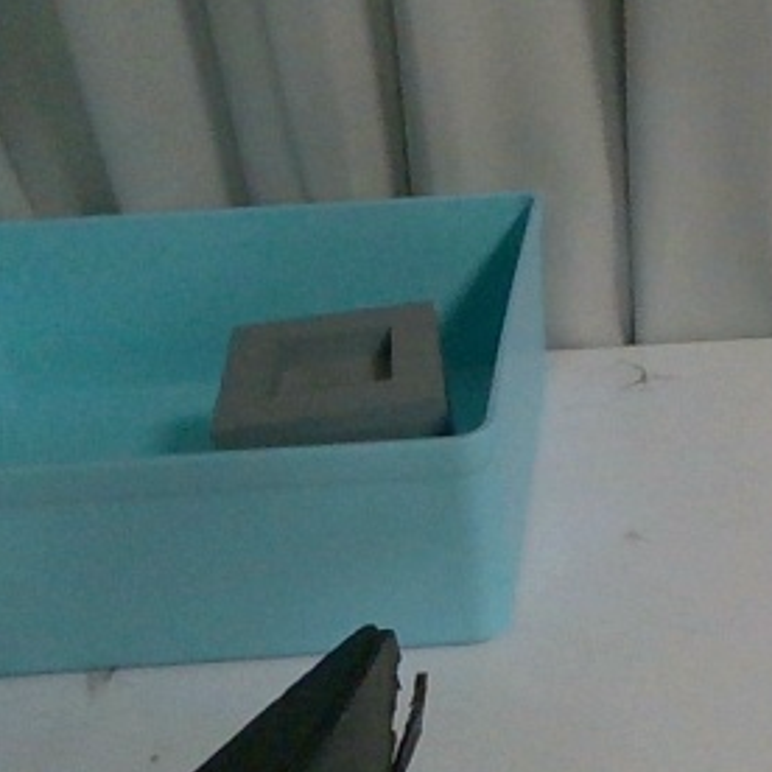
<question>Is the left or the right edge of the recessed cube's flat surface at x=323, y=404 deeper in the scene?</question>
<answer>Left.</answer>
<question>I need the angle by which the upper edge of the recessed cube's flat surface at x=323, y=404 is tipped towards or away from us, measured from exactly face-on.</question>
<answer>59 degrees away.</answer>
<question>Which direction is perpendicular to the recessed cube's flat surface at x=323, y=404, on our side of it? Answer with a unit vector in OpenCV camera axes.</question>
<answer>x=-0.16, y=-0.85, z=-0.51</answer>
